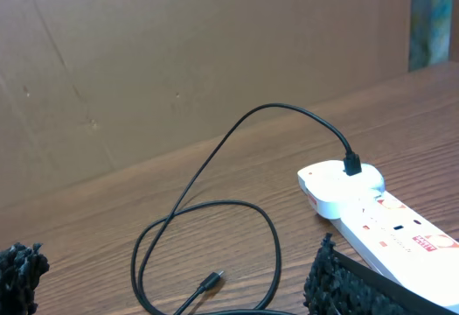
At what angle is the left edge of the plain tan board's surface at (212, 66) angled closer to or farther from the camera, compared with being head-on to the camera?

Closer by 8 deg.

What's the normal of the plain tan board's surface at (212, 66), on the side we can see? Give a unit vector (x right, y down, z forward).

(0.19, 0.42, -0.89)

